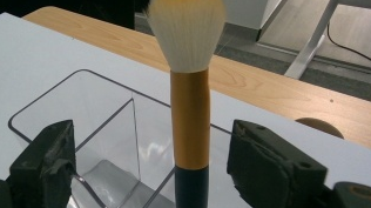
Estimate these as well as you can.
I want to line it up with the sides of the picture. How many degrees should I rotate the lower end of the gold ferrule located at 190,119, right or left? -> 0 degrees
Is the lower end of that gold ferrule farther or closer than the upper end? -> Farther
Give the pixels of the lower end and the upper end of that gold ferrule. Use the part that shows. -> 190,168 and 190,70
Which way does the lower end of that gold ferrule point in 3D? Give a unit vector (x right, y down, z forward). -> (0.02, 0.95, 0.32)
